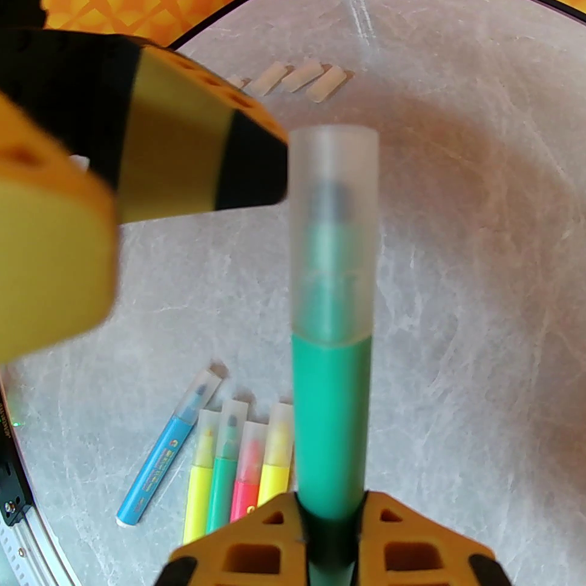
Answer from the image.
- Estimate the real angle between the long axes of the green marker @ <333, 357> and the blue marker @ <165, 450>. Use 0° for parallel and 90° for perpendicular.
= 35 degrees
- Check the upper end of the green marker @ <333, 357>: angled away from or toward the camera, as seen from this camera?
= toward
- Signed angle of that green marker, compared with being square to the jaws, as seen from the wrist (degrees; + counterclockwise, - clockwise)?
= -1
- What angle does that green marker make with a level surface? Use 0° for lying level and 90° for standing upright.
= 27 degrees
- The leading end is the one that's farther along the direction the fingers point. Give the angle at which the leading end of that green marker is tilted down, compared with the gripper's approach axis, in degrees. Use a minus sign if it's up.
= -70
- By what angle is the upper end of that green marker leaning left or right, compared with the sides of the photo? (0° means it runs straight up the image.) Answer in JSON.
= {"direction": "right", "degrees": 1}
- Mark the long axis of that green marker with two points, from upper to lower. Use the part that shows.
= <336, 125> and <327, 584>
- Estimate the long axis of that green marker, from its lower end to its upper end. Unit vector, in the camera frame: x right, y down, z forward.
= x=0.00, y=-0.99, z=-0.11
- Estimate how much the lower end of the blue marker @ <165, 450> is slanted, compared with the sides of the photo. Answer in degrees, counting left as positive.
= 30
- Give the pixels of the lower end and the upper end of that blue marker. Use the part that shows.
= <122, 527> and <211, 371>
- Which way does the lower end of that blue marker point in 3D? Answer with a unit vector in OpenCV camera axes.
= x=-0.53, y=0.84, z=-0.15
